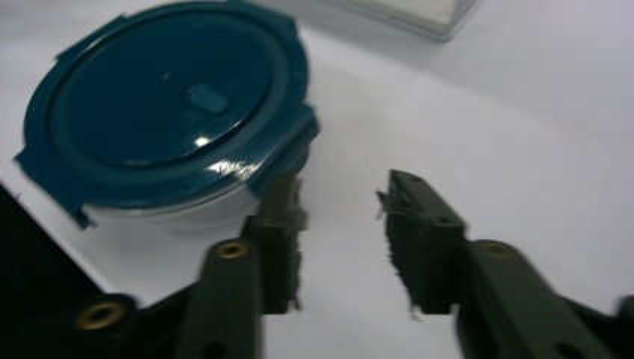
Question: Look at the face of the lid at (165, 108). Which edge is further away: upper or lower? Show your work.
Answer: Normal (right, down, forward): x=-0.06, y=-0.48, z=-0.88
Result: upper

